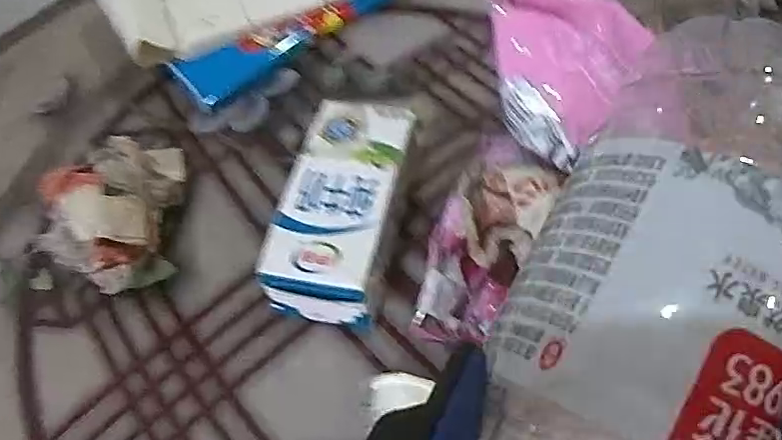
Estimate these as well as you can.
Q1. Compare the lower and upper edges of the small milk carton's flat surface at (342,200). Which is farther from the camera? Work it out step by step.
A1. Normal (right, down, forward): [-0.09, -0.60, -0.80]
Result: the upper edge

